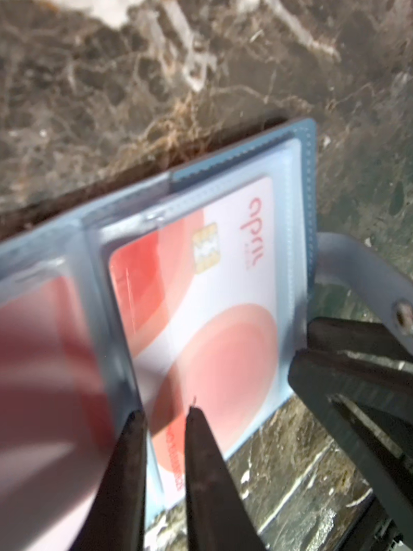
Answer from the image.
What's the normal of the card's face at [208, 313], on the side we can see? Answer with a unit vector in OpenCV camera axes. x=0.66, y=0.34, z=-0.67
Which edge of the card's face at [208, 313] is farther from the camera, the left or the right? right
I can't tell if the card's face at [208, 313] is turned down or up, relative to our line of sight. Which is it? down
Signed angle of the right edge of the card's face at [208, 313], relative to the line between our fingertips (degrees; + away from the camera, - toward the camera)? 34
